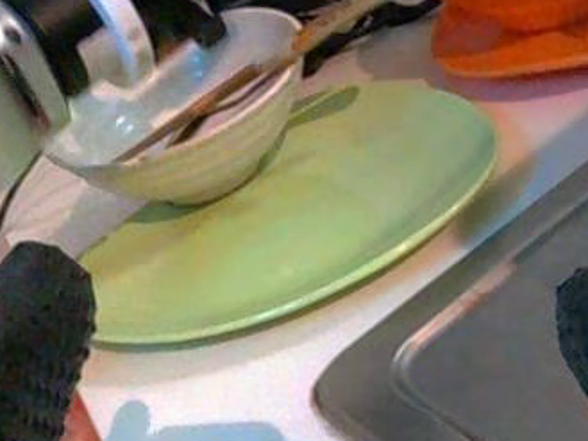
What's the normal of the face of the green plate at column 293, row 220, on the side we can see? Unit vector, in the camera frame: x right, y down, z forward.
(-0.42, -0.79, -0.44)
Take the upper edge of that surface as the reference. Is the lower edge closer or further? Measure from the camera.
Closer
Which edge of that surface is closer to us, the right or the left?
The right edge
